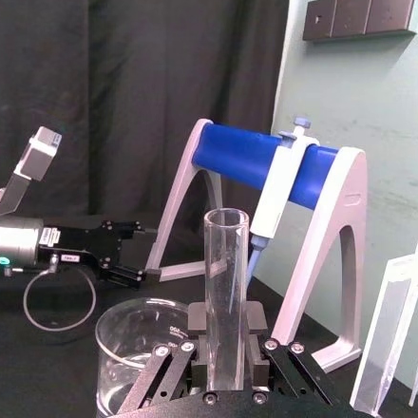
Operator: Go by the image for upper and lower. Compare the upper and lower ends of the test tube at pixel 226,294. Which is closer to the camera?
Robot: Upper
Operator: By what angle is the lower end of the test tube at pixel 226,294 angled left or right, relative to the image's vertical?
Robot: 1° right
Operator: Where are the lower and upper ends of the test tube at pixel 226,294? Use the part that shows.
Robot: 227,390 and 225,208
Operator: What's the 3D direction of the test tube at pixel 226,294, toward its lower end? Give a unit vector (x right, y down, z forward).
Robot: (0.02, 0.96, 0.28)
